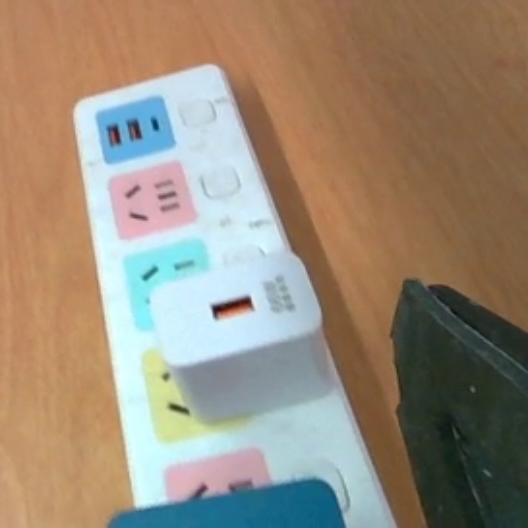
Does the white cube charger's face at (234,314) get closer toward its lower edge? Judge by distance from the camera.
Yep.
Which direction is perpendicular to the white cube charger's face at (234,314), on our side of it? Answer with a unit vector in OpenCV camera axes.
(-0.10, -0.46, -0.88)
